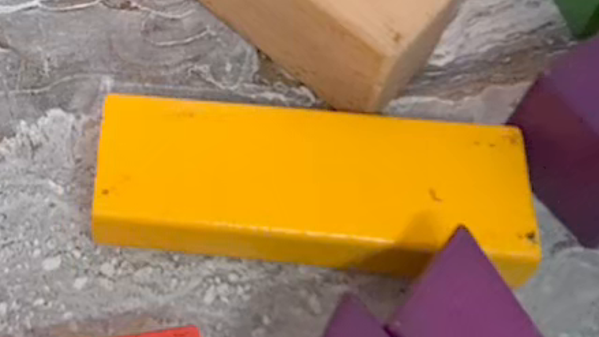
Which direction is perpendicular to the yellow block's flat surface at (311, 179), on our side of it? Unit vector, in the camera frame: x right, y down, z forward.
(0.18, -0.46, -0.87)
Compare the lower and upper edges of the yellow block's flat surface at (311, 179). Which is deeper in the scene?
upper
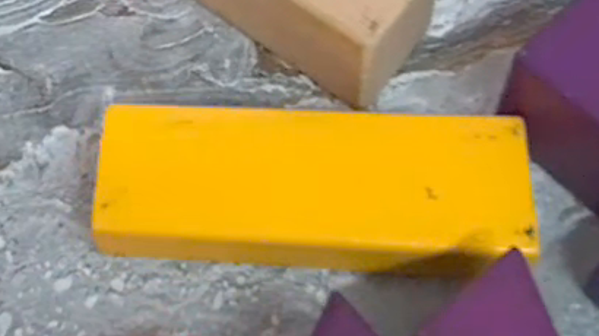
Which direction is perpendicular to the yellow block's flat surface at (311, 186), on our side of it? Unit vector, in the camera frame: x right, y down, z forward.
(0.02, -0.40, -0.92)
